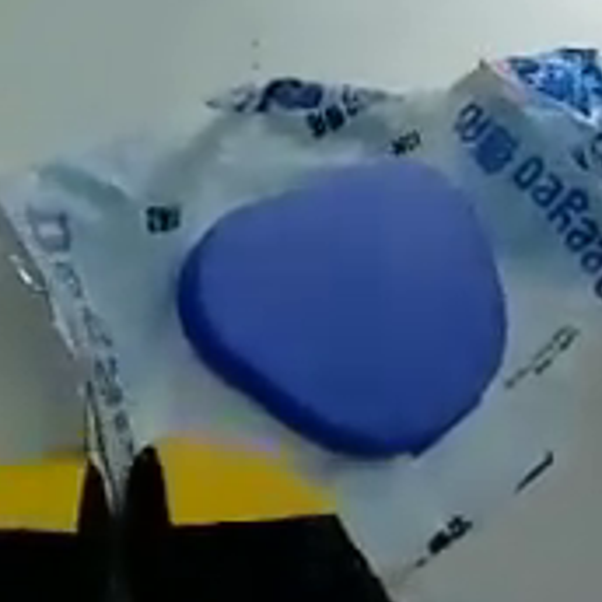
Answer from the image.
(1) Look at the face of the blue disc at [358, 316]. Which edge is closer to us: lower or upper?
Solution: Lower.
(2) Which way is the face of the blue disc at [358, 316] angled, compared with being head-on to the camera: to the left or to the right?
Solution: Right.
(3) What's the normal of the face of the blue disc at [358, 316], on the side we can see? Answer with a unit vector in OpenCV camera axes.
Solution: [0.55, -0.43, -0.71]
